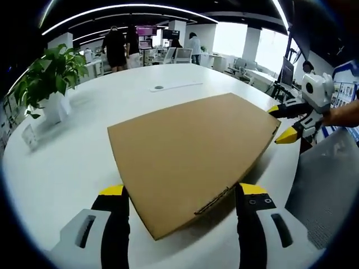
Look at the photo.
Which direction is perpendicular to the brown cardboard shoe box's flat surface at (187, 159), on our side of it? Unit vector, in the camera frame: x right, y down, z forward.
(0.07, -0.72, -0.69)

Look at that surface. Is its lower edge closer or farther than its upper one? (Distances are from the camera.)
Closer

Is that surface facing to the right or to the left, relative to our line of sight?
To the right

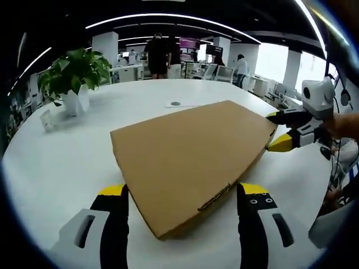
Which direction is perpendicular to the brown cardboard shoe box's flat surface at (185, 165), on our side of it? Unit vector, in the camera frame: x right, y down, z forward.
(0.05, -0.79, -0.61)

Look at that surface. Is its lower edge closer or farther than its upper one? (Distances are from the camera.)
Closer

